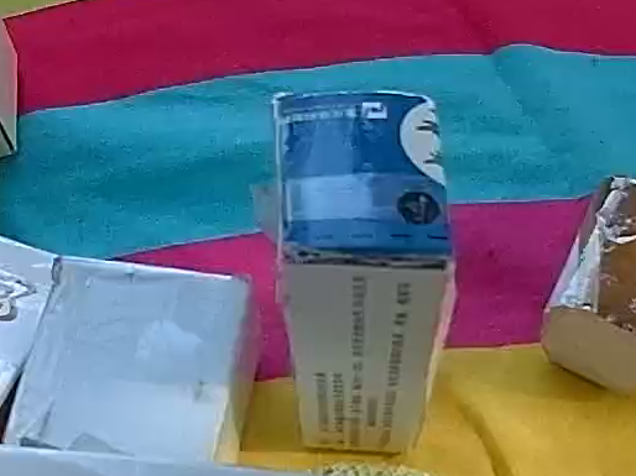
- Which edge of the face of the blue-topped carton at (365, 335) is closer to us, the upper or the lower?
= The upper edge
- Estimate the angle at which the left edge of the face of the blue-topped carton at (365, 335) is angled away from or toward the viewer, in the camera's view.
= 4° away from the viewer
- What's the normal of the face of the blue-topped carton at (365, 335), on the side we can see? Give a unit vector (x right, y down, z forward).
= x=-0.05, y=0.80, z=-0.60
